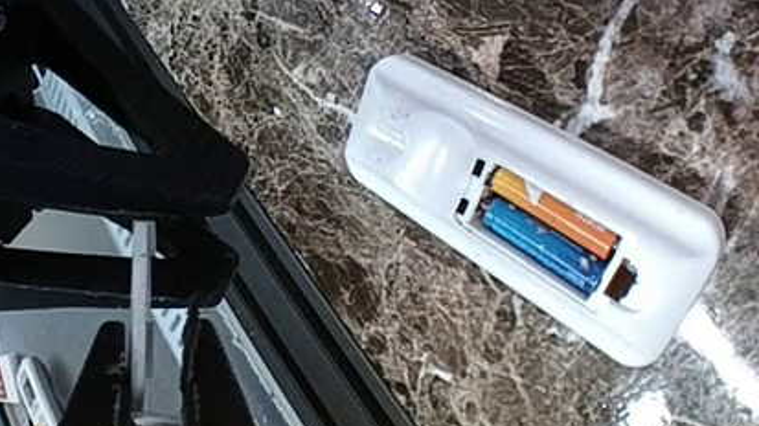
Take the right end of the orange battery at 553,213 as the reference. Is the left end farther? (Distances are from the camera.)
Yes.
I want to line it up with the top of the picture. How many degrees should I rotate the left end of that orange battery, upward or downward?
Turn it 31 degrees downward.
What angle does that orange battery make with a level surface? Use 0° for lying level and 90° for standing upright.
0 degrees.
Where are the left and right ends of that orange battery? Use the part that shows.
492,177 and 613,249
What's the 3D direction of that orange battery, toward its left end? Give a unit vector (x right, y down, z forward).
[-0.72, -0.52, 0.45]
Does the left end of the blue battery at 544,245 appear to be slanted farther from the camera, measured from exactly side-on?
Yes.
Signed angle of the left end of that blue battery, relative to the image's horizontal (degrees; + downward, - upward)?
-32
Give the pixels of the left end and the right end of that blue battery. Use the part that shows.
488,209 and 600,281
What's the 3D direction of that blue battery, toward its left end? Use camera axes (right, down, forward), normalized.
[-0.70, -0.51, 0.49]
